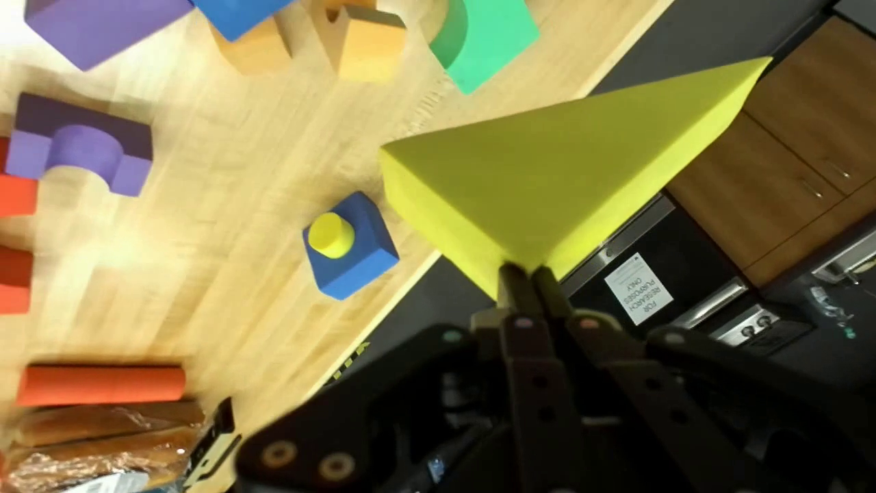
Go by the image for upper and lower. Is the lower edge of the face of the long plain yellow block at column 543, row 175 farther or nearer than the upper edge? nearer
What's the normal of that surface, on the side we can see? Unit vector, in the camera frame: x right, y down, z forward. [0.01, -0.68, -0.73]
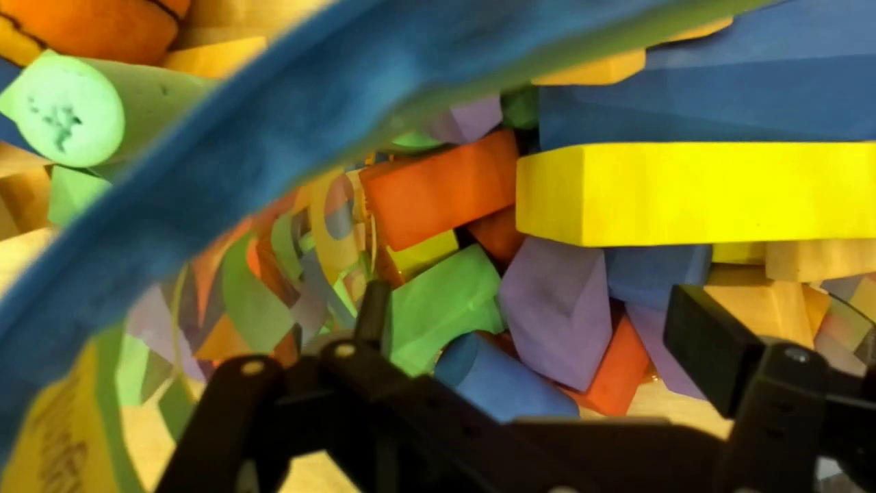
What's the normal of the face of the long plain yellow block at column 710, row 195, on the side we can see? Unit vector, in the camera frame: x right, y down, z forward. [0.10, 0.17, -0.98]
